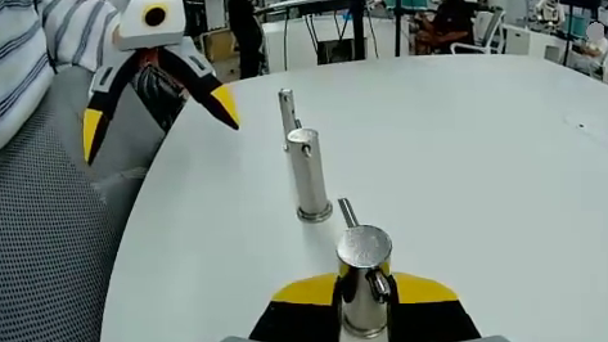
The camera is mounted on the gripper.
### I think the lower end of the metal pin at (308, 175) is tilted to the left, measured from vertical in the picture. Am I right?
No.

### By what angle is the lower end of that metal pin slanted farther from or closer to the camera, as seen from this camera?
37° farther.

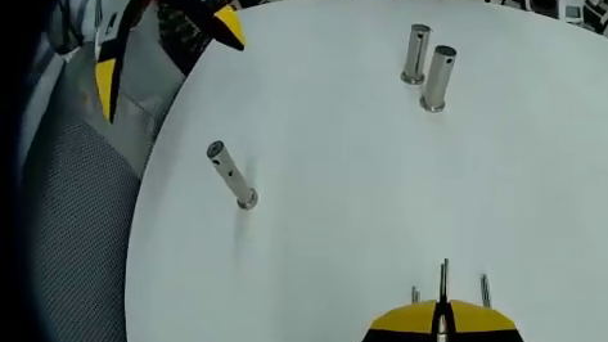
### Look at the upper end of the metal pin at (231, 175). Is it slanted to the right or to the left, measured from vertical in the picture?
Left.

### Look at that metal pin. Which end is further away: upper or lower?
Lower.

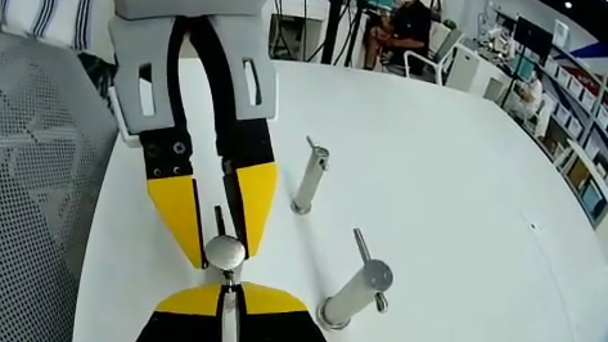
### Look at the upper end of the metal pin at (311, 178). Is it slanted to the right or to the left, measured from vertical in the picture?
Right.

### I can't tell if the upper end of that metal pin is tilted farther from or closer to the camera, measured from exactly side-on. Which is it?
Closer.

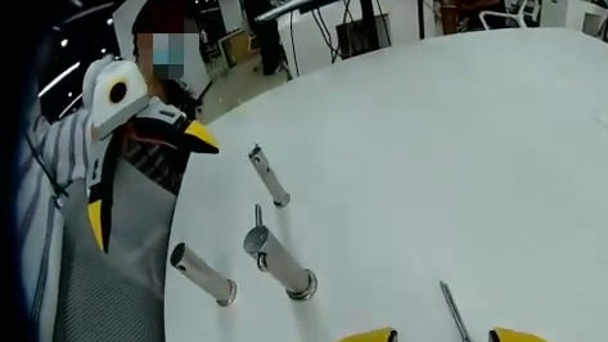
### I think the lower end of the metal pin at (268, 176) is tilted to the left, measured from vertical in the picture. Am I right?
No.

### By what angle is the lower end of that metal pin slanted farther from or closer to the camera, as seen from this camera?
32° farther.

